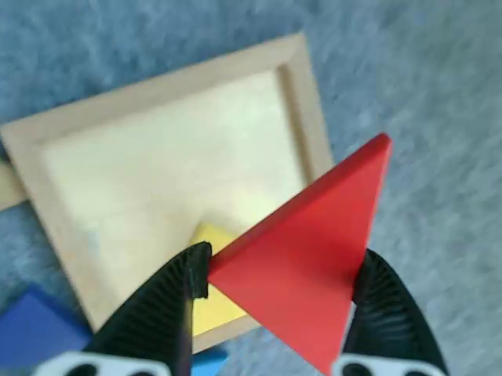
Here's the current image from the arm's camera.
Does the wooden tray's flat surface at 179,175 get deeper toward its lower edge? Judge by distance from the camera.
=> Yes
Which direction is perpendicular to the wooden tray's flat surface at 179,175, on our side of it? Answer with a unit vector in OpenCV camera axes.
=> [0.21, 0.22, -0.95]
